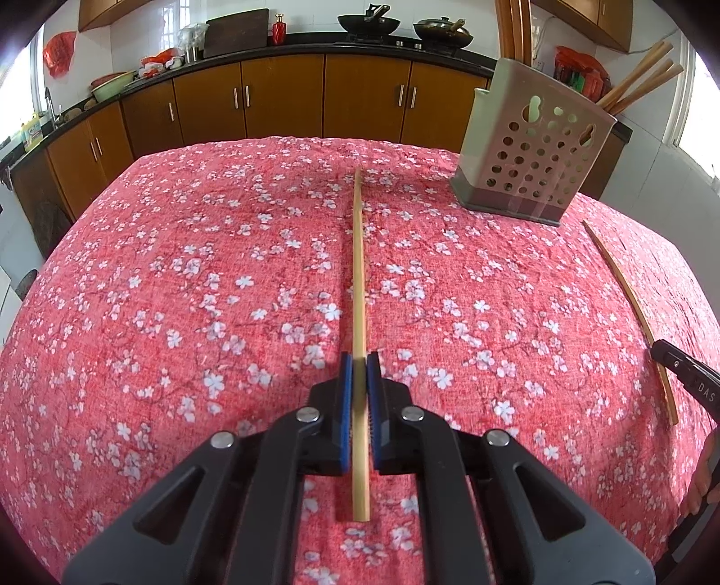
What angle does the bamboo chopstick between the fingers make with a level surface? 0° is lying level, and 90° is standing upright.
1 deg
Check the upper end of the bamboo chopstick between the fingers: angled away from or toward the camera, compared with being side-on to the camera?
Away
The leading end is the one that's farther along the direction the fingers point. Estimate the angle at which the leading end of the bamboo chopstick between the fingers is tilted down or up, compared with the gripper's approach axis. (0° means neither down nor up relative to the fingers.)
Up by 37 deg
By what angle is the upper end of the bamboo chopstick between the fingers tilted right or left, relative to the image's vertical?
Left by 1 deg
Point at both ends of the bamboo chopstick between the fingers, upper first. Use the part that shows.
(357, 167) and (361, 521)
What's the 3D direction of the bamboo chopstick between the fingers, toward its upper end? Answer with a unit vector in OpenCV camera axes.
(-0.01, -0.79, 0.62)
